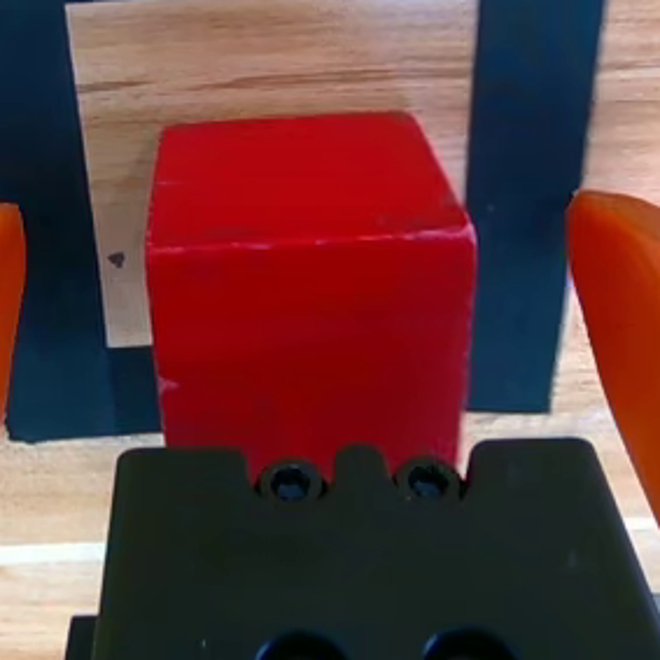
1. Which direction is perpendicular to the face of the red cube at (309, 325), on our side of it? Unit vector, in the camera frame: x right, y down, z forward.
x=0.11, y=0.58, z=-0.81
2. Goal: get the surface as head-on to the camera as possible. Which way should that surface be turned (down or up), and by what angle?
turn it 36° up
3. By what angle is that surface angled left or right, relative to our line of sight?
6° right
